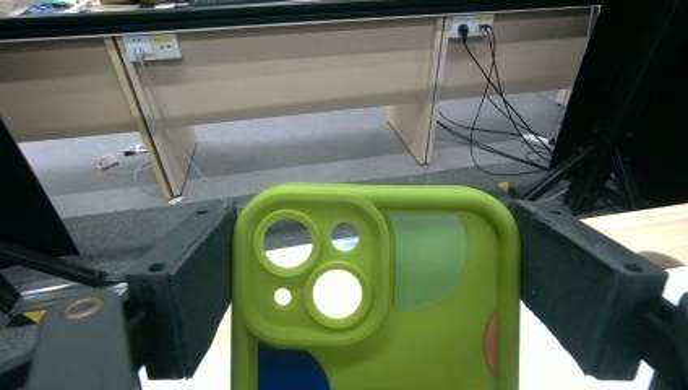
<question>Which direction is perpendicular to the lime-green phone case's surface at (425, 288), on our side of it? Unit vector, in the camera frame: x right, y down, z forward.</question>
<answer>[0.03, 0.01, -1.00]</answer>
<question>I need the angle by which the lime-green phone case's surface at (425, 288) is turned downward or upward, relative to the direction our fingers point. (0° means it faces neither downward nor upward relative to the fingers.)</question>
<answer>17 deg up.</answer>
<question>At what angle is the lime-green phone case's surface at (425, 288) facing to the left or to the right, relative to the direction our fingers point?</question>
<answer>2 deg right.</answer>
